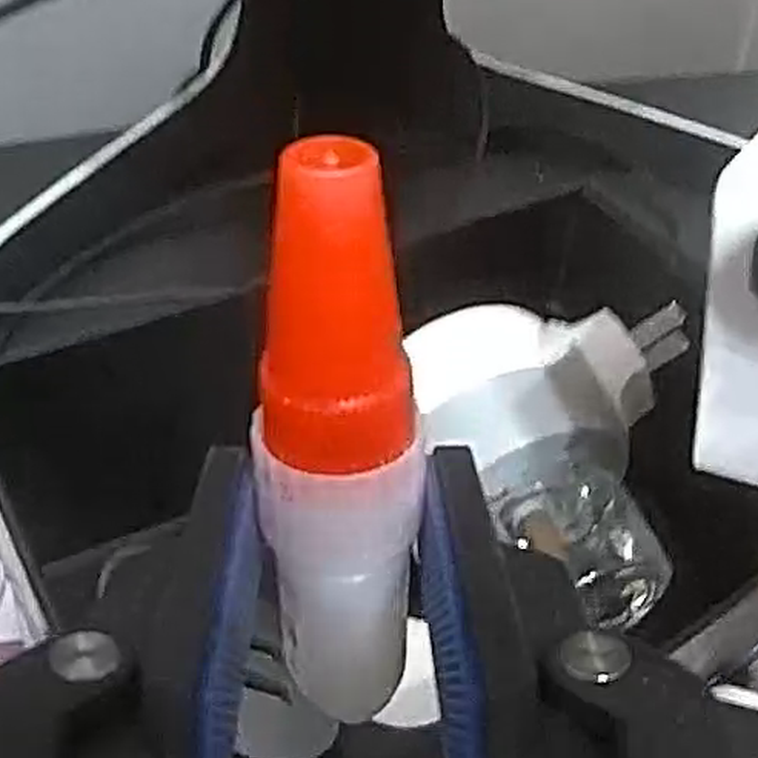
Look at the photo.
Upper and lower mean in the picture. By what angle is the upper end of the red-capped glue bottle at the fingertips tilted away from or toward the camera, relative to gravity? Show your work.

Ends: upper (327, 135); lower (344, 722)
Axis, lower to upper (right, down, forward): (0.00, -0.87, -0.49)
Up: (0.10, -0.73, -0.68)
Result: Away from the camera by 13 deg

